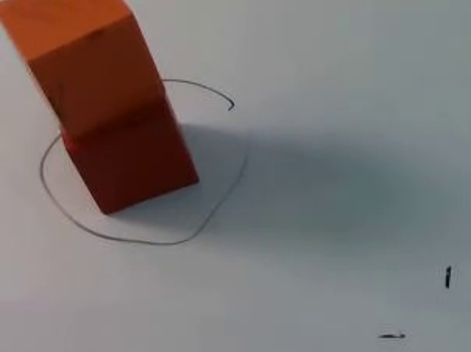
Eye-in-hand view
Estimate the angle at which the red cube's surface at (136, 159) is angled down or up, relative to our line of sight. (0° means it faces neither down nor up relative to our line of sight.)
39° down.
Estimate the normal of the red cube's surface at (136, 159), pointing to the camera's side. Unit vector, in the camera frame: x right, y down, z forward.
[0.31, 0.63, -0.72]
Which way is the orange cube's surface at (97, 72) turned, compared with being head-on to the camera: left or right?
Right.
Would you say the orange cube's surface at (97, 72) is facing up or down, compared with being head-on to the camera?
Down.
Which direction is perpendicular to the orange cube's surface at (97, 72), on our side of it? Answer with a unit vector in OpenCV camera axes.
[0.35, 0.58, -0.73]
